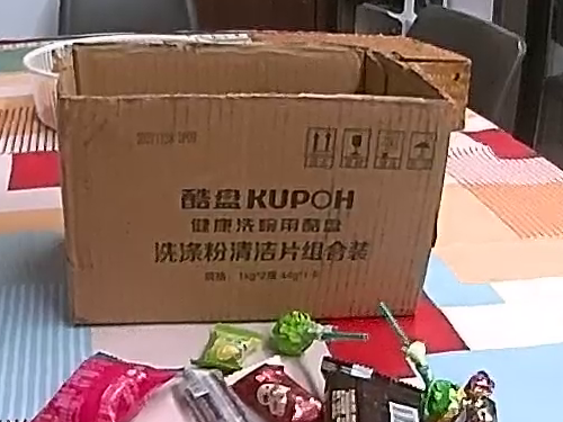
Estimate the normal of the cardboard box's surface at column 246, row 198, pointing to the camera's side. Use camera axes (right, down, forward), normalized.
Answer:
[0.20, 0.45, -0.87]
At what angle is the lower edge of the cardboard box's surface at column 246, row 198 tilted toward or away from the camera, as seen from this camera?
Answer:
26 deg away
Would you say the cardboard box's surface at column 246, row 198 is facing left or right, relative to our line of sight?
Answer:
Right
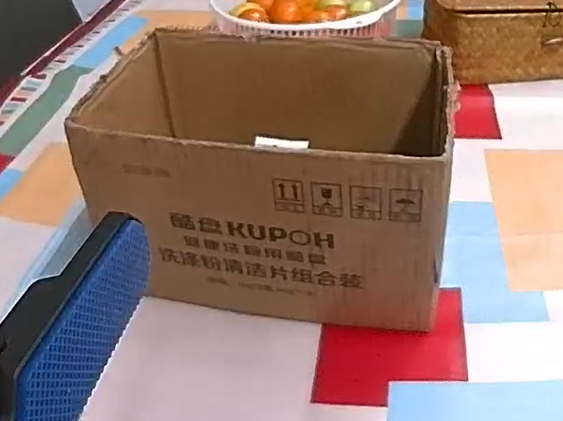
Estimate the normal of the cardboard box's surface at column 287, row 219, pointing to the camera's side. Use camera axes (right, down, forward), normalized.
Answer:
[-0.24, 0.66, -0.71]
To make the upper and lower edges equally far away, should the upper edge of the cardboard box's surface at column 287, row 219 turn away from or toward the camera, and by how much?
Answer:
Turn it 44 deg away from the camera
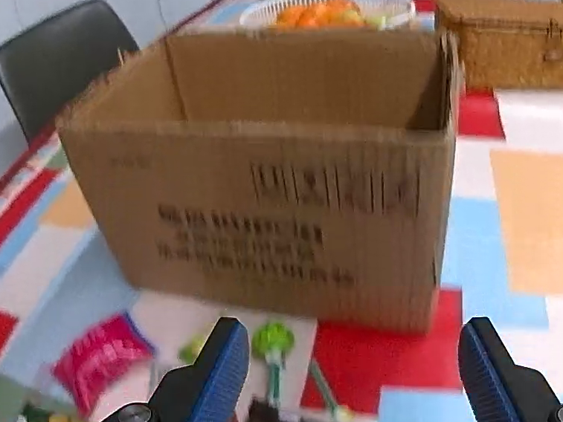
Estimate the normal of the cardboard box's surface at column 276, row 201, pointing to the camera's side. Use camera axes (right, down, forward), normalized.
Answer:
[-0.31, 0.67, -0.68]
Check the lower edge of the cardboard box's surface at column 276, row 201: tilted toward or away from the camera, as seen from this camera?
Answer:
Away
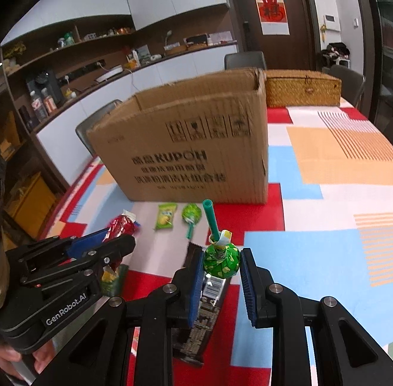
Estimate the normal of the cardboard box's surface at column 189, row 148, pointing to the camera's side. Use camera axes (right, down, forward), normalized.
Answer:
[-0.27, 0.75, -0.60]
